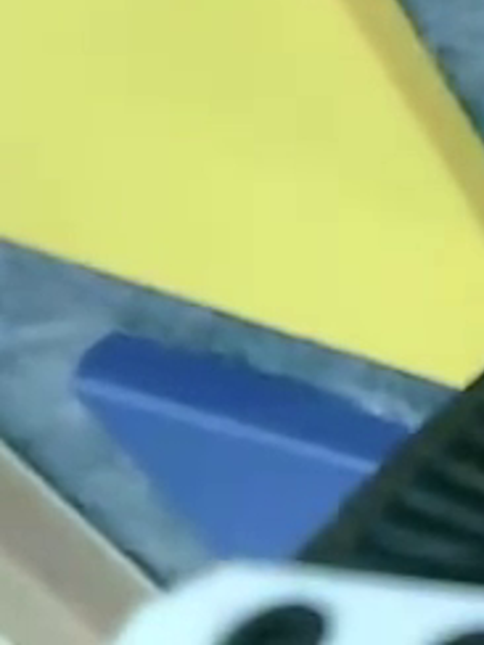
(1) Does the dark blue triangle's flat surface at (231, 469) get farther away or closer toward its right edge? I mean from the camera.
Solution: closer
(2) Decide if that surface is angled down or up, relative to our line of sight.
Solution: down
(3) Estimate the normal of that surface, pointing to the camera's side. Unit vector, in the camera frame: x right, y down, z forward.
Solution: x=-0.47, y=0.56, z=-0.68
